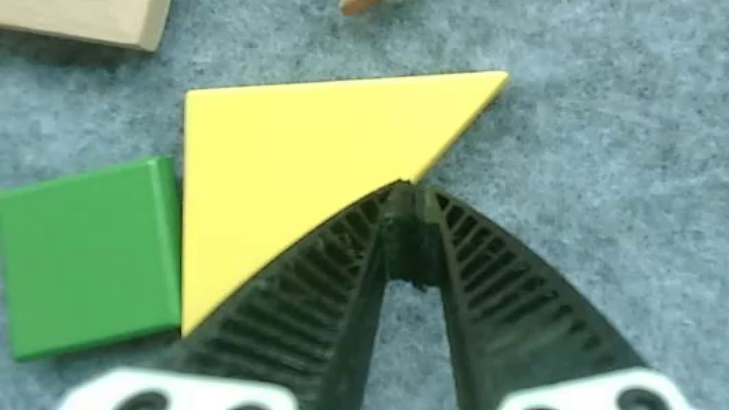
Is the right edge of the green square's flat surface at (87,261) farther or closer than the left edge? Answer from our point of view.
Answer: closer
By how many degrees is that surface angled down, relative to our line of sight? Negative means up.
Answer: 5
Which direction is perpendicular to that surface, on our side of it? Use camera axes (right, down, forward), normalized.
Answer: x=-0.17, y=0.03, z=-0.99
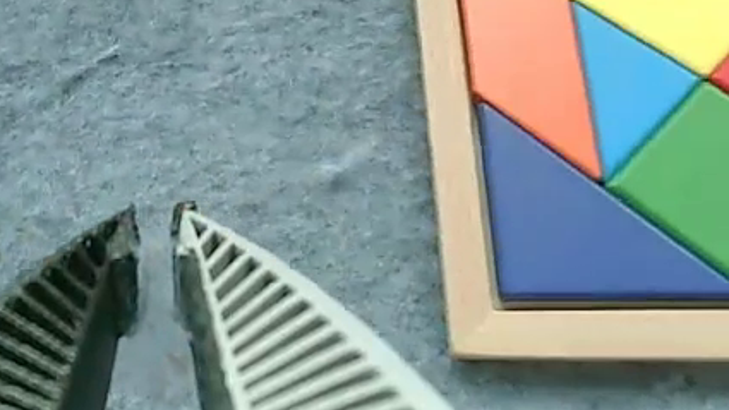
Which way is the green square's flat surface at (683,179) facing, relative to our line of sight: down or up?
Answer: up
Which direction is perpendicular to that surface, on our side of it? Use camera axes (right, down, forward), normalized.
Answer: x=-0.03, y=-0.28, z=-0.96
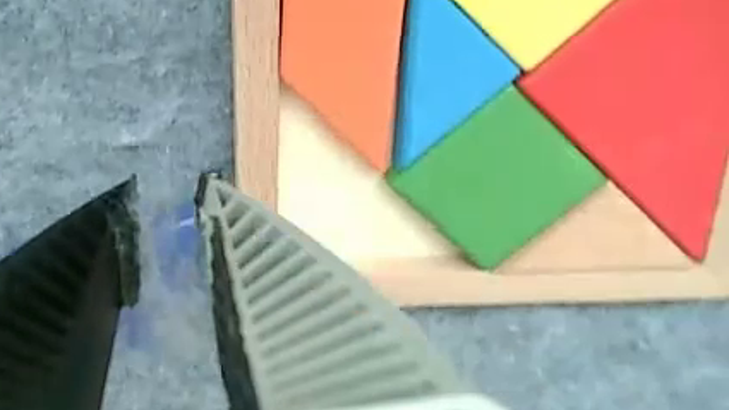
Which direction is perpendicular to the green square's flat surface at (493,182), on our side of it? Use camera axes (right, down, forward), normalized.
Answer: x=0.18, y=0.50, z=-0.85
